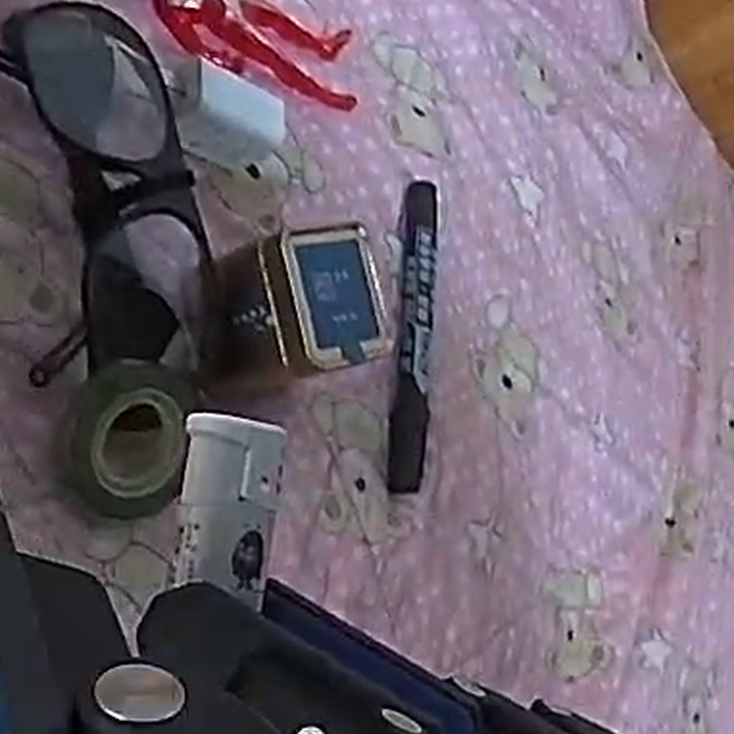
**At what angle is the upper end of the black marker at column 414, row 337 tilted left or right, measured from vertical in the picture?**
Right by 3 degrees

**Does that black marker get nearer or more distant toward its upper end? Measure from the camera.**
More distant

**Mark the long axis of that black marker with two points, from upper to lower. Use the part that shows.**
column 419, row 181 and column 402, row 493

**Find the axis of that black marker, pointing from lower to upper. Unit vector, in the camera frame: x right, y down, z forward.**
(0.06, -0.93, 0.37)

